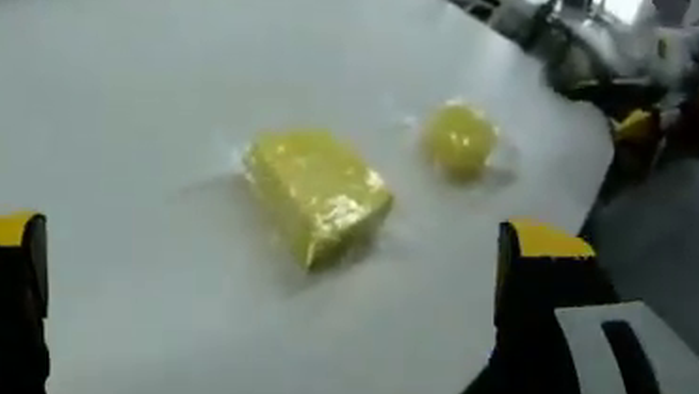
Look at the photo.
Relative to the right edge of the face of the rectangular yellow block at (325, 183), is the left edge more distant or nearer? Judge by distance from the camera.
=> nearer
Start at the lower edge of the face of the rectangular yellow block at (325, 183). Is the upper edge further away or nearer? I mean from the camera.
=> further away
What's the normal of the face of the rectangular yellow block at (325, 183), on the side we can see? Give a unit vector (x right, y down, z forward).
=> [0.37, -0.60, -0.71]
